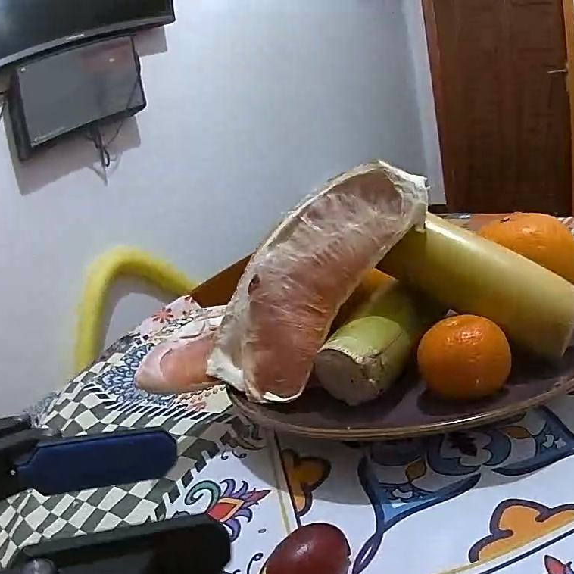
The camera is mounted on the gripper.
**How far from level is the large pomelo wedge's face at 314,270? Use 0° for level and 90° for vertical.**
58 degrees

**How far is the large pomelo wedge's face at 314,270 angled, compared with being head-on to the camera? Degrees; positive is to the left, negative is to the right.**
19

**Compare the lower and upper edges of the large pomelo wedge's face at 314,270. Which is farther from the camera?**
upper

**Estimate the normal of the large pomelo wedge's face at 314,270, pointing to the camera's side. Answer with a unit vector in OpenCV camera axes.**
[-0.37, -0.19, -0.91]

